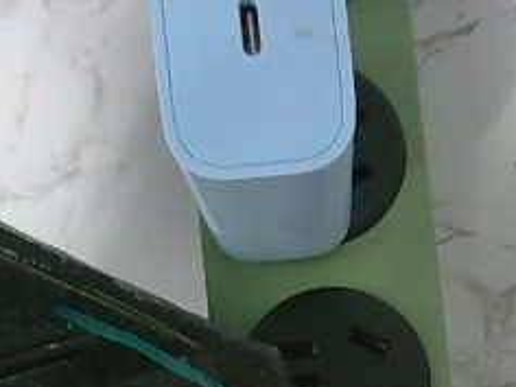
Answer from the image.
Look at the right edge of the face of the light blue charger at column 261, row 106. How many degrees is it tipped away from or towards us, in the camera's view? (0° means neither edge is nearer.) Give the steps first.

Normal (right, down, forward): (-0.05, -0.30, -0.95)
Result: 3° towards.

